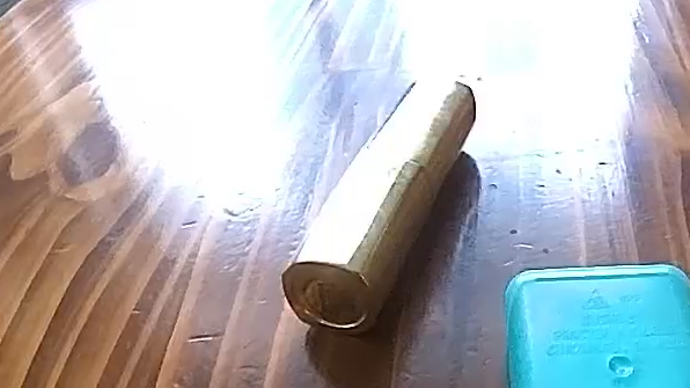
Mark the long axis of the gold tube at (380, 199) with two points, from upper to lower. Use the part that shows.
(454, 77) and (311, 324)

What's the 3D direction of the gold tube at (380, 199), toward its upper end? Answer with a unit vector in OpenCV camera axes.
x=0.38, y=-0.62, z=0.69

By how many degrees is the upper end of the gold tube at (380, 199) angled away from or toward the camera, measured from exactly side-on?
47° away from the camera

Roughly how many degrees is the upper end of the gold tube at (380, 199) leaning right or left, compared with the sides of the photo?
30° right

